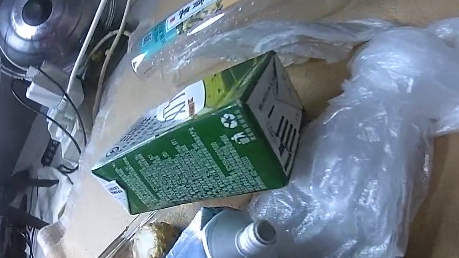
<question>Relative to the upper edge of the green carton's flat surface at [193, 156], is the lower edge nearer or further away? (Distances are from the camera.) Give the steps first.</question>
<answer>Normal (right, down, forward): [-0.31, 0.49, -0.81]
Result: Further away</answer>
